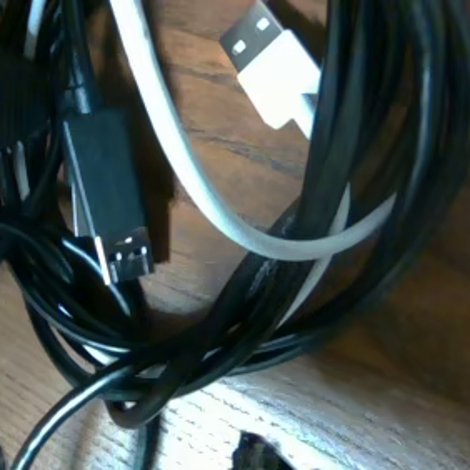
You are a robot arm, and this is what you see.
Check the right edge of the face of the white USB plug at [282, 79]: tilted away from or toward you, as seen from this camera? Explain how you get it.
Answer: Normal (right, down, forward): [-0.49, 0.11, -0.87]
Result: Toward me
